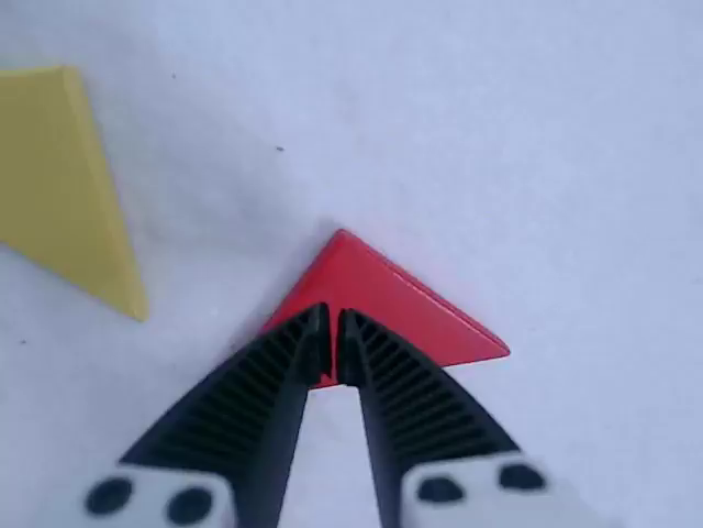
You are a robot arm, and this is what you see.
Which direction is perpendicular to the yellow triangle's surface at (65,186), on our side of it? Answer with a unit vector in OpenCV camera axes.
[0.09, 0.30, -0.95]
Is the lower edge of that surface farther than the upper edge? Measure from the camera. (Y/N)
Y
